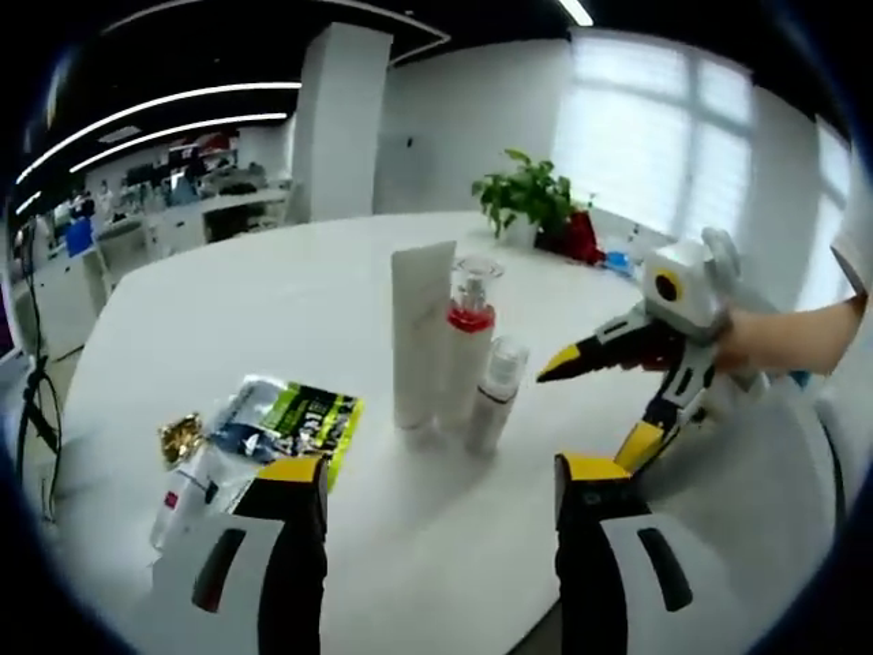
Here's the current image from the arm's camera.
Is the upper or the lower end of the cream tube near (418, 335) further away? lower
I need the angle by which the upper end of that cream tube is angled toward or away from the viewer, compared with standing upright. away by 3 deg
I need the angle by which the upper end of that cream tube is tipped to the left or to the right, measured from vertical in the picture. right by 4 deg
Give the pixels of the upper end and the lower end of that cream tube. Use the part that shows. (426, 239) and (413, 431)
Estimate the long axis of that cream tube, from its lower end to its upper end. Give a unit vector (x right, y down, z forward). x=0.09, y=-0.87, z=-0.48
